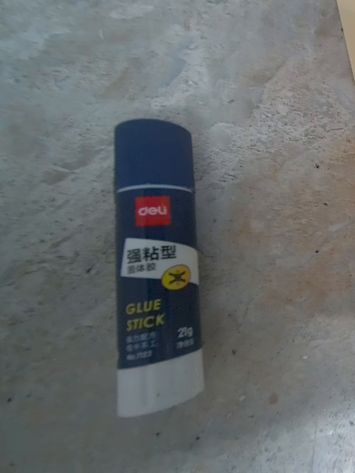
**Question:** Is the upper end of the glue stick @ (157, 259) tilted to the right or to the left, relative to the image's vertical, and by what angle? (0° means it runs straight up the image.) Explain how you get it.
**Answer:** Ends: upper (152, 119); lower (162, 409)
Result: left by 2°

